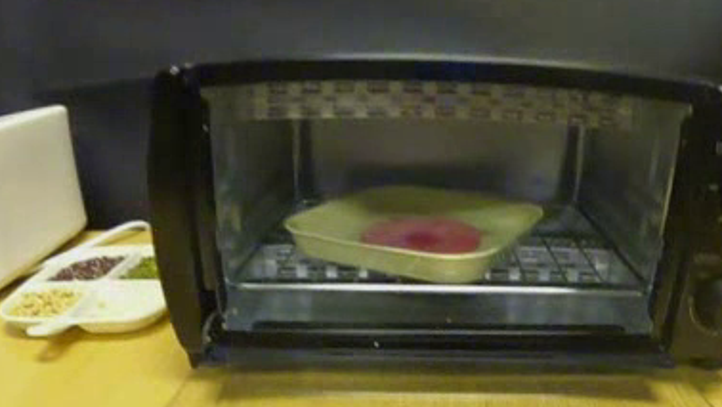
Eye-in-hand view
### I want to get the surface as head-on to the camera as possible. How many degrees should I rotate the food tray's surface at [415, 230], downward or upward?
turn it 69 degrees downward

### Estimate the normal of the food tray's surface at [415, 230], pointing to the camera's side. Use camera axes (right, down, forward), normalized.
(-0.01, -0.95, -0.32)

